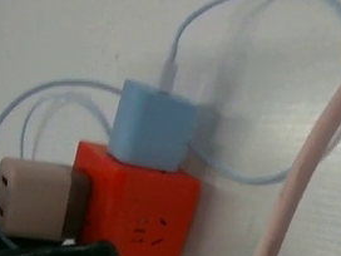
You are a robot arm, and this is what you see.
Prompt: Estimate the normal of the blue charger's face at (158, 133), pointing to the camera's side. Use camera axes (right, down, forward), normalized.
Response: (0.43, 0.20, -0.88)

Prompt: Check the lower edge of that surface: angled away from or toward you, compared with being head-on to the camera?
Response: away from me

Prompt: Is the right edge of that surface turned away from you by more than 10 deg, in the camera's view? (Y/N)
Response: Y

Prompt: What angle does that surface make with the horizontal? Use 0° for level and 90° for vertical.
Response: 75 deg

